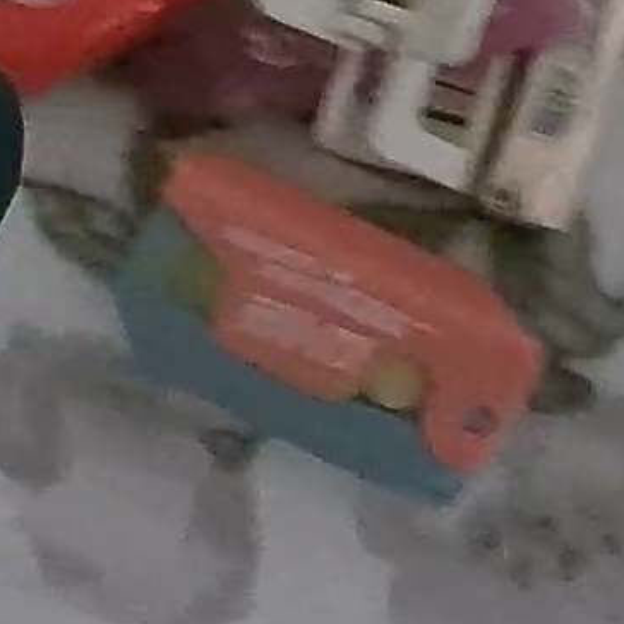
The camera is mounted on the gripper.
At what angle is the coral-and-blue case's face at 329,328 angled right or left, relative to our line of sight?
6 degrees left.
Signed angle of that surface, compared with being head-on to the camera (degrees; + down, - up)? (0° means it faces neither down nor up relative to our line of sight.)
12
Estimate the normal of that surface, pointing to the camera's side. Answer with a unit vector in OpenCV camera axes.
x=-0.12, y=0.19, z=-0.97
